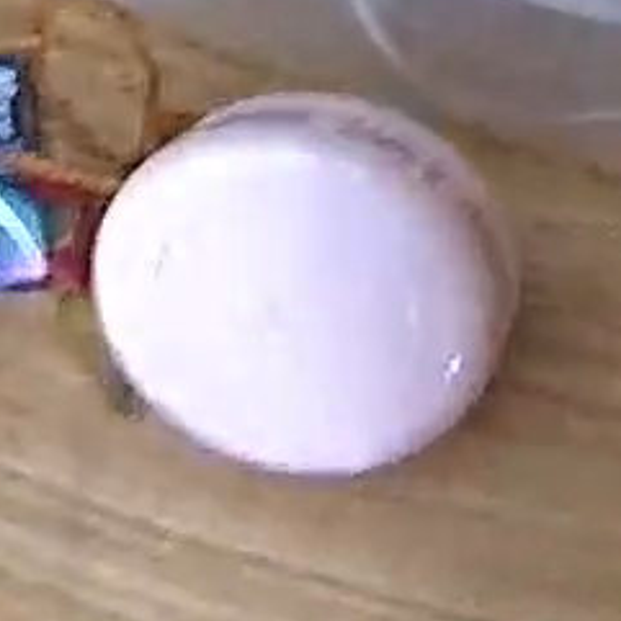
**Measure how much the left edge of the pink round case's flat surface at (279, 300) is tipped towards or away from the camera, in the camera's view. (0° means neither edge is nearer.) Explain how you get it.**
Normal (right, down, forward): [-0.28, 0.31, -0.91]
Result: away from the camera by 18°

